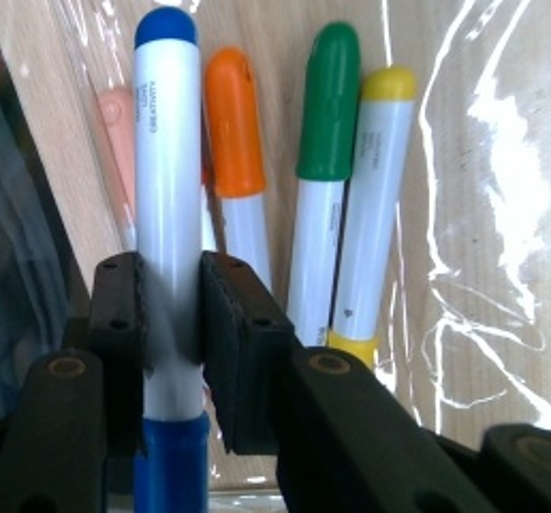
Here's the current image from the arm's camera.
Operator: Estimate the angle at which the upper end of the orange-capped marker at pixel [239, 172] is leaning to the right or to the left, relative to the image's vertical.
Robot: 7 degrees left.
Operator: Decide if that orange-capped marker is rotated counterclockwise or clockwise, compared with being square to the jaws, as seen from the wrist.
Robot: CCW.
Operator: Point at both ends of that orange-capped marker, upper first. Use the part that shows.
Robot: [225, 48] and [253, 289]
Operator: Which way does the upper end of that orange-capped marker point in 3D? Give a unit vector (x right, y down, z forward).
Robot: [-0.09, -0.95, -0.30]
